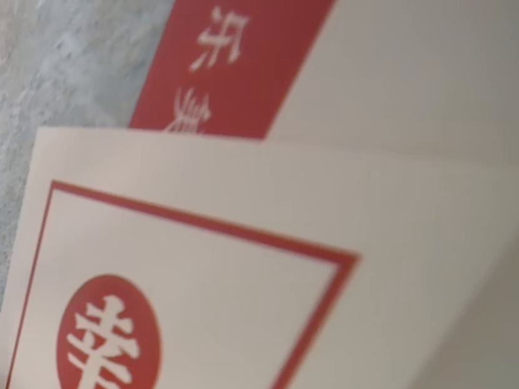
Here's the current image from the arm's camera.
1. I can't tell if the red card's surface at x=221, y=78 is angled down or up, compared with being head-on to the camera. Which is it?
Up.
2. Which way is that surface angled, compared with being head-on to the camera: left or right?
Left.
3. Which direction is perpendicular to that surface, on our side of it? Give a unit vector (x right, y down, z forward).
x=-0.40, y=-0.17, z=-0.90
